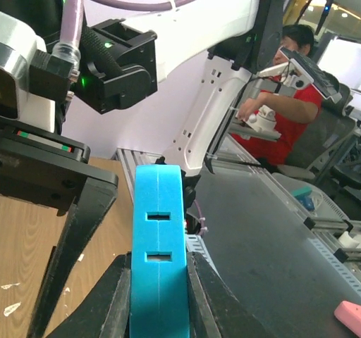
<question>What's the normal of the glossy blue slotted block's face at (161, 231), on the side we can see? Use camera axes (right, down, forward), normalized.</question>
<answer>(0.07, -0.54, -0.84)</answer>
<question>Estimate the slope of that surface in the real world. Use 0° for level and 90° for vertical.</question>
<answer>33 deg</answer>
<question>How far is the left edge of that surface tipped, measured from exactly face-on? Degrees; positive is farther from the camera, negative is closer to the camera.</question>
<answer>-1</answer>
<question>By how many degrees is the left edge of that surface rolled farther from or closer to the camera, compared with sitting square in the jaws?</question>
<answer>1 deg closer</answer>
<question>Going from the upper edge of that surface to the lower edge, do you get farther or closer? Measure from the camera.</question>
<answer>Closer</answer>
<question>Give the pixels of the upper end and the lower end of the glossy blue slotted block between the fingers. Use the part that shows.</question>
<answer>(159, 165) and (159, 337)</answer>
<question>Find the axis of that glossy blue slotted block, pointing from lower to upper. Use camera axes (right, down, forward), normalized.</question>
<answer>(-0.04, -0.85, 0.52)</answer>
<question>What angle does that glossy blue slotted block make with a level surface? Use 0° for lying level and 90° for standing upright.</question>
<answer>27 deg</answer>
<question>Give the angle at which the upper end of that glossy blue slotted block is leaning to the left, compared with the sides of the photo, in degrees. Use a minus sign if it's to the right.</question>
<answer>0</answer>
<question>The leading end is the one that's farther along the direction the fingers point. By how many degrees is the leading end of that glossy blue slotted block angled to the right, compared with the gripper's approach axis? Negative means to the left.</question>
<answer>1</answer>
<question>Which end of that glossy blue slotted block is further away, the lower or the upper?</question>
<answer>Upper</answer>
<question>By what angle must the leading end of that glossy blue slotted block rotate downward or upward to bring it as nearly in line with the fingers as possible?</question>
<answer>Turn it 33 deg down</answer>
